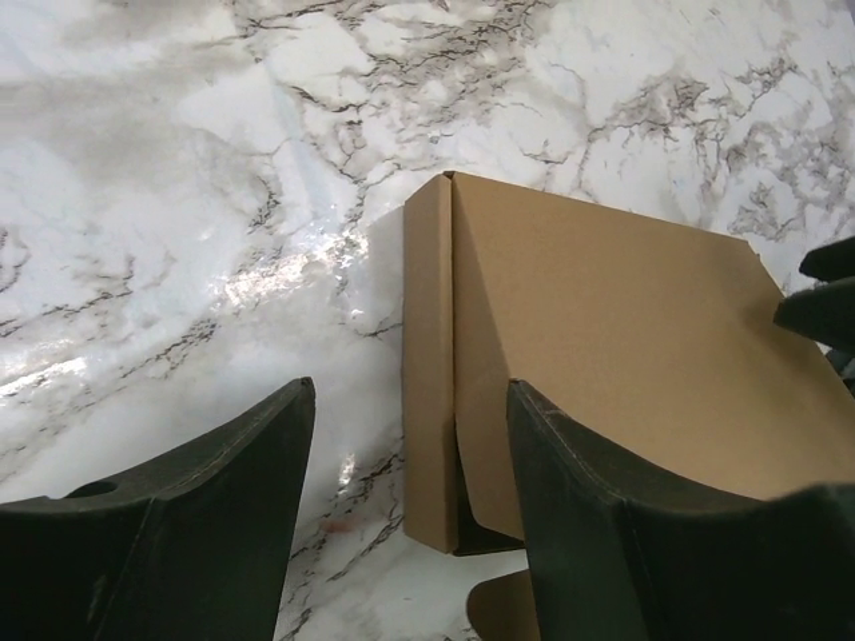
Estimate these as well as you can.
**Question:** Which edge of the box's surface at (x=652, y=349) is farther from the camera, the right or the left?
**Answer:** right

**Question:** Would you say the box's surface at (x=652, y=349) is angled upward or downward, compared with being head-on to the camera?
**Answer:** up

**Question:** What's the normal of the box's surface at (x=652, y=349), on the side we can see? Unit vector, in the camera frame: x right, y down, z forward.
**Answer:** [0.41, -0.51, -0.76]

